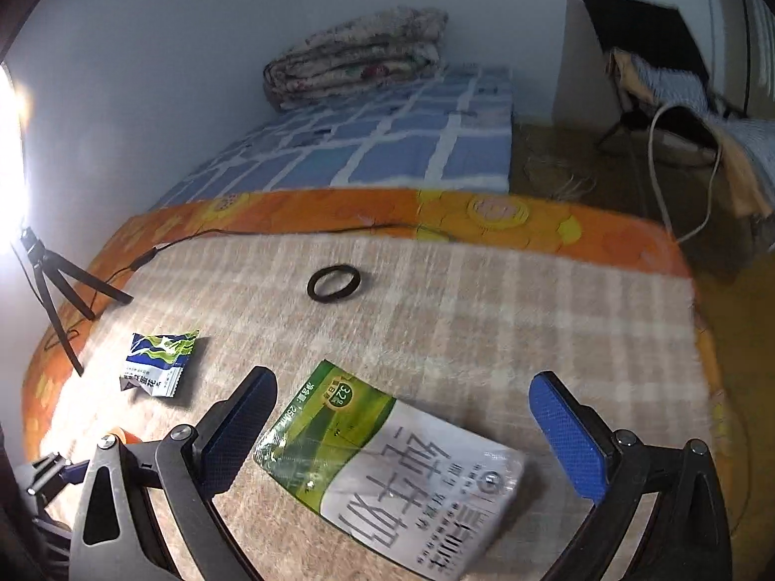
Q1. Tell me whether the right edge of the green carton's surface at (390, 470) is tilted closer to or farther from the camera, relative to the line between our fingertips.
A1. Closer to the camera

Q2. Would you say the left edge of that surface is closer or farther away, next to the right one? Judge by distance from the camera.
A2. Farther away

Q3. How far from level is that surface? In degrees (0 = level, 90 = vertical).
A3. 3 deg

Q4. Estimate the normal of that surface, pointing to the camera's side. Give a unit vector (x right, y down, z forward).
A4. x=-0.20, y=-0.60, z=-0.77

